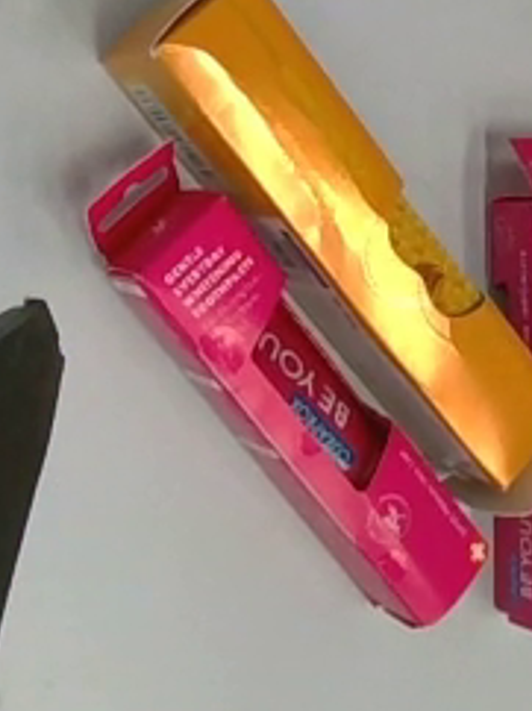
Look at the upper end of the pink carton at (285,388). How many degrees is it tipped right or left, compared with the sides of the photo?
left by 37 degrees
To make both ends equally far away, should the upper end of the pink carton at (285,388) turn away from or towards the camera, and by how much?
turn it away from the camera by 25 degrees
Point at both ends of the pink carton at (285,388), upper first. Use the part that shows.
(126,174) and (450,609)
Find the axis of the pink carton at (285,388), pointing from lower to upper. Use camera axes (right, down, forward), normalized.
[-0.56, -0.74, -0.38]
